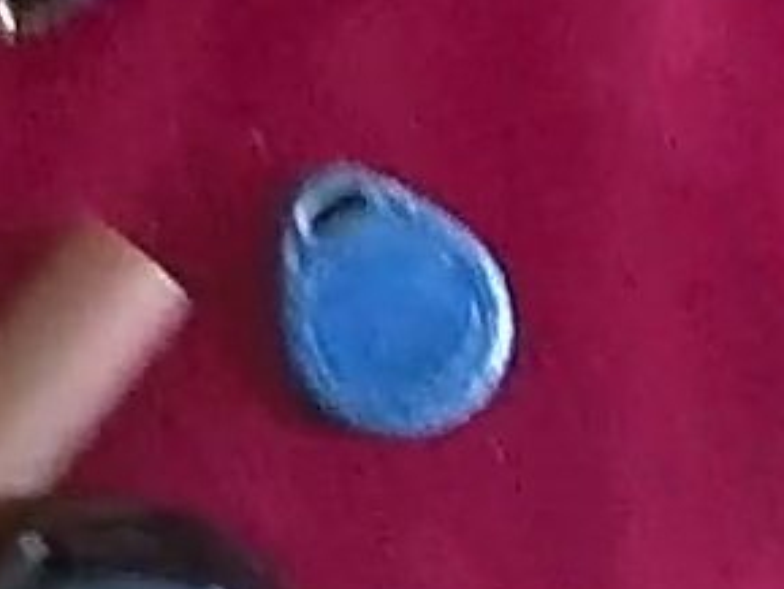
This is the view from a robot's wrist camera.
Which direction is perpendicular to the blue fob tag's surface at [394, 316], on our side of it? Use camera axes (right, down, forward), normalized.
(0.02, -0.13, -0.99)

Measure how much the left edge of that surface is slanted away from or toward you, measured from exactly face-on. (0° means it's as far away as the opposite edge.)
1 degree toward

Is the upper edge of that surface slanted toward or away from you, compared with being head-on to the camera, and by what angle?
7 degrees away

